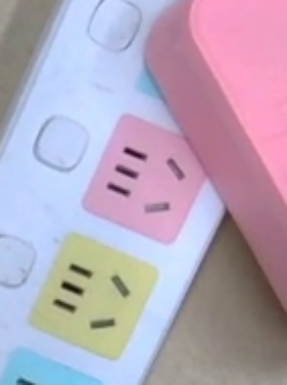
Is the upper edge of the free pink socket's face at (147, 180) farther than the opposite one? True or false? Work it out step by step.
Normal (right, down, forward): x=0.32, y=-0.17, z=-0.93
Result: True.
